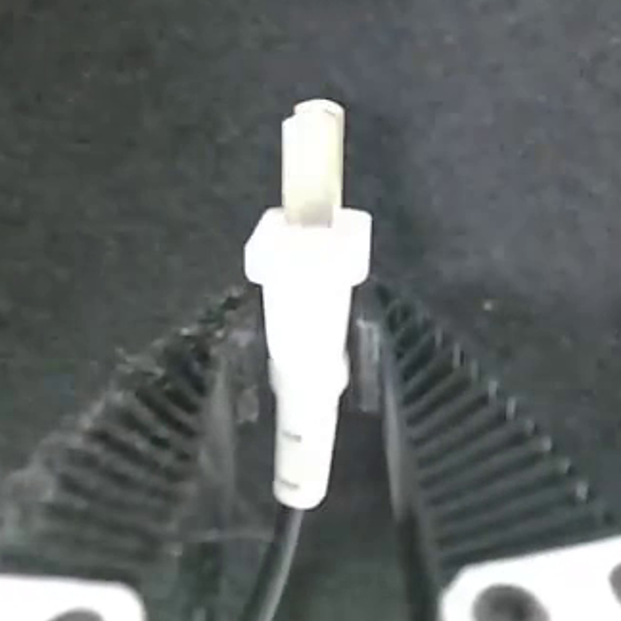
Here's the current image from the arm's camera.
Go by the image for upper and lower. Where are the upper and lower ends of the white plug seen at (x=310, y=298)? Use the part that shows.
(x=319, y=100) and (x=300, y=508)
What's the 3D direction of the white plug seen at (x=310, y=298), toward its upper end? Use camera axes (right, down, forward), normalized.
(0.04, -0.85, -0.52)
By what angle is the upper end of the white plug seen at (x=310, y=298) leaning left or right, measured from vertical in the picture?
Right by 3 degrees.
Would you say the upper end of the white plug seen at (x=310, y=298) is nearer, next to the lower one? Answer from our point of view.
Yes.
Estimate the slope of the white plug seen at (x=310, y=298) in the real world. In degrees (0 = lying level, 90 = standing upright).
7 degrees.
